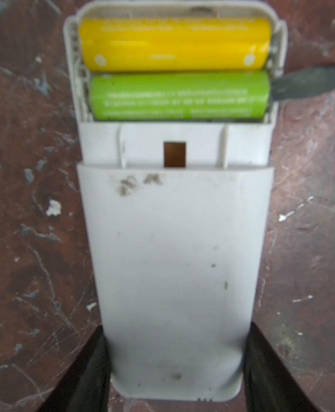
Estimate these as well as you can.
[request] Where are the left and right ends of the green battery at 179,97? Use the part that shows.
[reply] 89,97 and 268,97
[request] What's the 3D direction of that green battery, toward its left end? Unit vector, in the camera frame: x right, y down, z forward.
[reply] (-1.00, -0.01, 0.07)
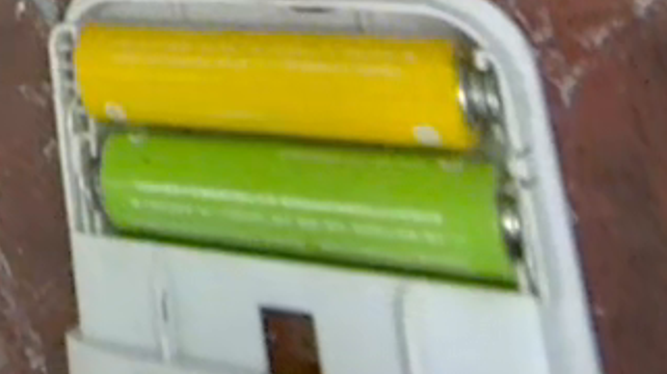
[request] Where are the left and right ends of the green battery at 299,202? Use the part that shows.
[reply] 99,179 and 520,227
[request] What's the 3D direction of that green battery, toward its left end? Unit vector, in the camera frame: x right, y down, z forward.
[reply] (-0.96, 0.01, 0.29)
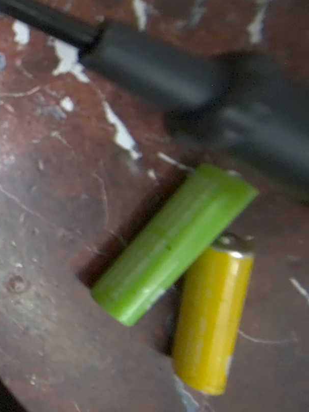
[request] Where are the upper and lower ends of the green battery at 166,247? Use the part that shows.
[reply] 229,173 and 110,314
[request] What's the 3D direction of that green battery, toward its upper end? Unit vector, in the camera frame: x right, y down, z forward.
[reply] (0.56, -0.83, 0.00)
